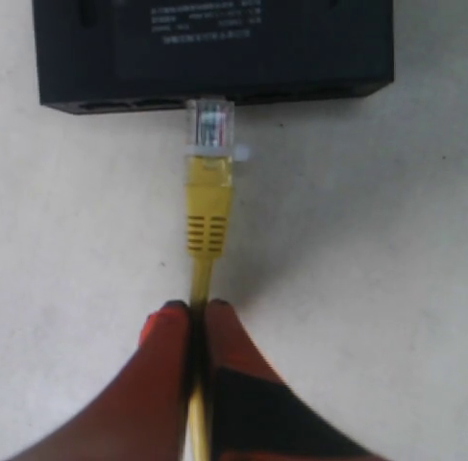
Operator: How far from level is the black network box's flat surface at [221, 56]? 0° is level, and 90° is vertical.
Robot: 1°
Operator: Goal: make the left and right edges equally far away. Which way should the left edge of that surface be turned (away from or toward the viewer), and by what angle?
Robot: turn it 4° toward the viewer
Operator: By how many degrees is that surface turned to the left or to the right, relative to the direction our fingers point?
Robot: 8° left
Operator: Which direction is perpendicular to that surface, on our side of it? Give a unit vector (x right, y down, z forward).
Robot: (-0.04, 0.15, -0.99)
